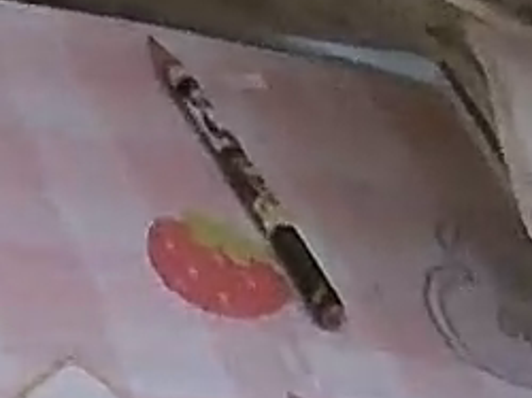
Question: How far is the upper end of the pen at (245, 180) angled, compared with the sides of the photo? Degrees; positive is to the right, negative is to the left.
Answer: -33

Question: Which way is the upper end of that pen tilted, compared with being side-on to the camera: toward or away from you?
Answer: away

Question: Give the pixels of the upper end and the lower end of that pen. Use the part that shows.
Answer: (146, 38) and (337, 327)

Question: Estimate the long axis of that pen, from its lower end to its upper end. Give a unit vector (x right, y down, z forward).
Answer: (-0.39, -0.58, 0.71)

